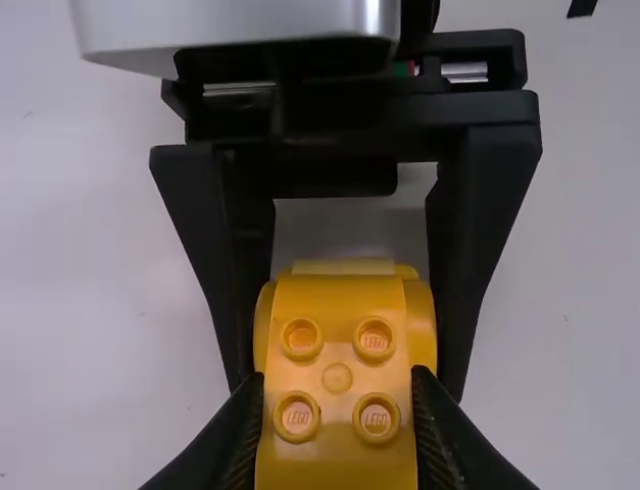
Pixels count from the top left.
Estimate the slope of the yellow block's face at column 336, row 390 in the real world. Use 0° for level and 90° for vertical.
2°
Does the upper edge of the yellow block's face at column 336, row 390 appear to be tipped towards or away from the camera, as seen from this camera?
away
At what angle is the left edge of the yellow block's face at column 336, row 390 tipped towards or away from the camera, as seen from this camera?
2° away
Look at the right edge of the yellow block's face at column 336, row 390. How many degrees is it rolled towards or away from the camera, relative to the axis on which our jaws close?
2° towards
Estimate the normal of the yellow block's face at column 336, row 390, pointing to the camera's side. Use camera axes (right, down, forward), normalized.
x=-0.07, y=-0.50, z=-0.86
